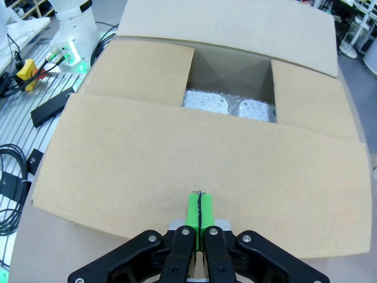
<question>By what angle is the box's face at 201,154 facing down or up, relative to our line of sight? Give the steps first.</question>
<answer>Normal (right, down, forward): [0.03, -0.54, -0.84]
Result: up by 30°</answer>
